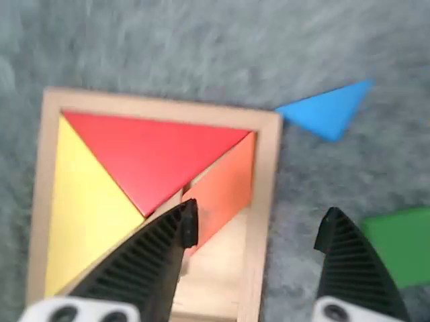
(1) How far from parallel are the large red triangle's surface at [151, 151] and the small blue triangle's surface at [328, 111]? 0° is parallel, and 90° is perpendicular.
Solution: 3°
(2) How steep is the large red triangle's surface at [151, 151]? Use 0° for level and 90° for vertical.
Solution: 3°
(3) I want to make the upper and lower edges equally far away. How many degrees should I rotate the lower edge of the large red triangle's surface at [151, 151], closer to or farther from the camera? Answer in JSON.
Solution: {"turn": "farther", "degrees": 3}
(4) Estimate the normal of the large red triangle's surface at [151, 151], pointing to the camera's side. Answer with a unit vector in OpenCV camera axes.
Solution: (-0.05, -0.02, -1.00)
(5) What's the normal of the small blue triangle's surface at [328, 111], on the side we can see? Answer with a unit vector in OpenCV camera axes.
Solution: (-0.07, 0.03, -1.00)
